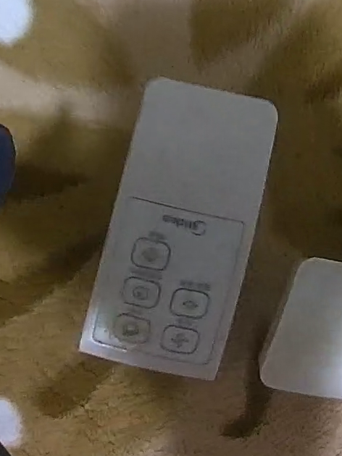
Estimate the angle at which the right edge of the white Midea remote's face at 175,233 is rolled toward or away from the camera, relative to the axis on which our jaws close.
2 degrees away
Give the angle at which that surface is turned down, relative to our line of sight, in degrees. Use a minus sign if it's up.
6
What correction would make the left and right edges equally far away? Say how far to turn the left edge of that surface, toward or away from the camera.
0 degrees
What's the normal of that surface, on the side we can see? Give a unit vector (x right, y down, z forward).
(-0.01, 0.09, -1.00)
